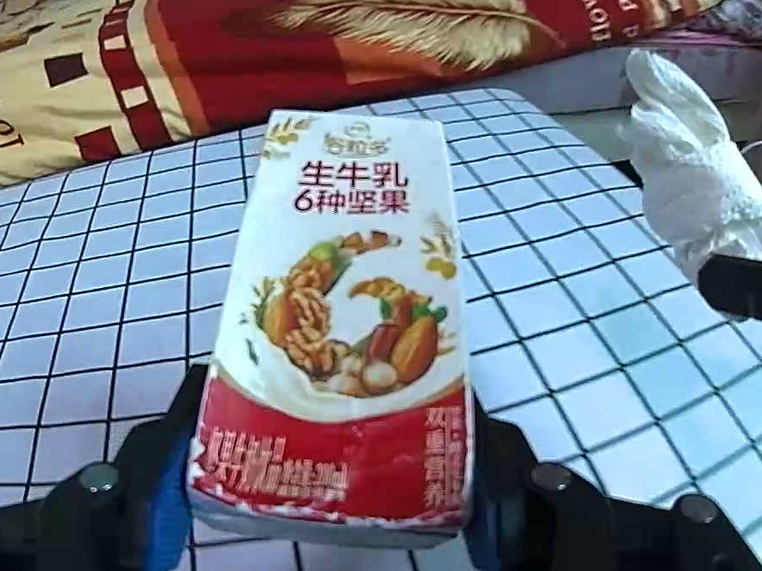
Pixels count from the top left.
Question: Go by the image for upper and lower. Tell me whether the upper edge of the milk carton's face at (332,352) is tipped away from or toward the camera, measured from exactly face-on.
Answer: away from the camera

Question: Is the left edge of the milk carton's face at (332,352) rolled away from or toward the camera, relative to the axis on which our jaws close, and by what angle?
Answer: 4 deg away from the camera

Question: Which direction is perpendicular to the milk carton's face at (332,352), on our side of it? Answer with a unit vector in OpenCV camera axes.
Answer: (0.04, -0.57, -0.82)

